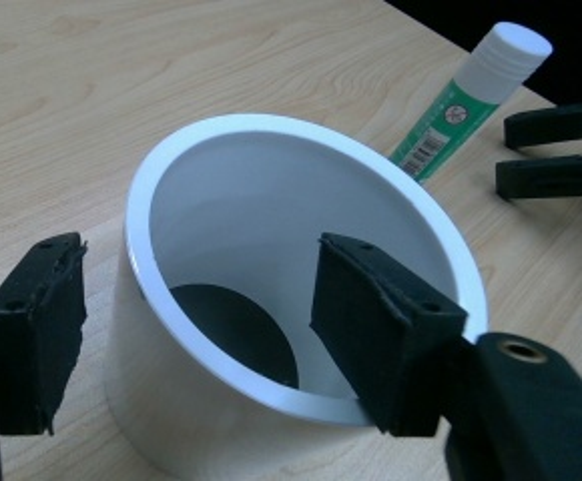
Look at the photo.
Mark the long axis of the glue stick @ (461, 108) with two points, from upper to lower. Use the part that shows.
(531, 30) and (405, 171)
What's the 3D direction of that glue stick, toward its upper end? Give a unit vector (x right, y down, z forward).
x=0.40, y=-0.58, z=-0.71
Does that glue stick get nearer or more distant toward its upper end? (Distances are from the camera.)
nearer
